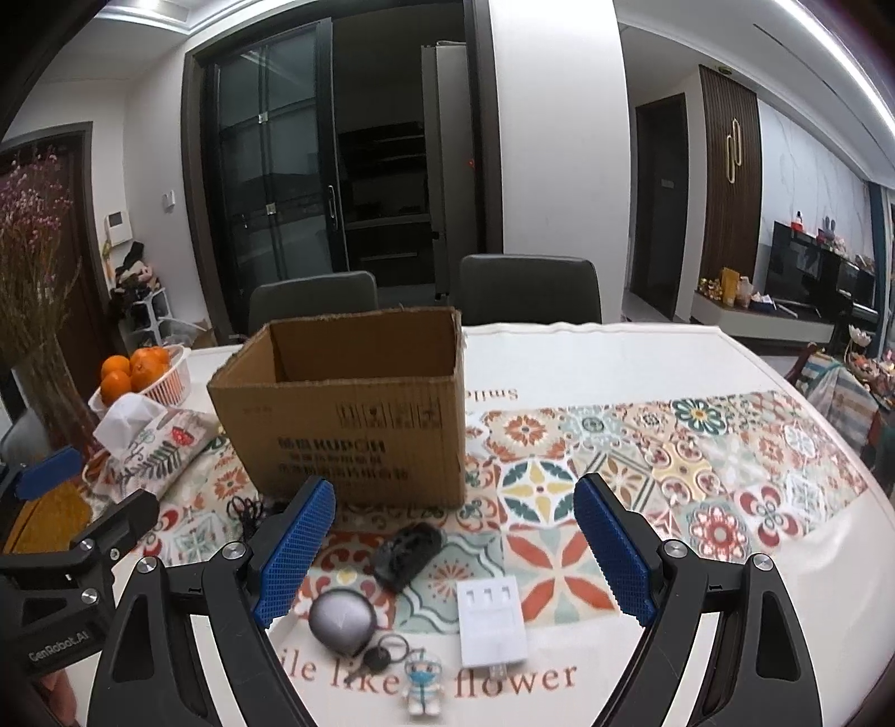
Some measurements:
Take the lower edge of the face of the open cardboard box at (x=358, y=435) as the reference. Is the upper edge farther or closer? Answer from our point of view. closer
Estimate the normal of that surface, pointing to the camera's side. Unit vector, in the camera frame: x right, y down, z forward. x=-0.04, y=0.50, z=-0.86
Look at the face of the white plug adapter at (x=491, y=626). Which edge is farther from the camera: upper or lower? the upper edge
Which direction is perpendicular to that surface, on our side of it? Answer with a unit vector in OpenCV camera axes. x=-0.08, y=-0.88, z=-0.46
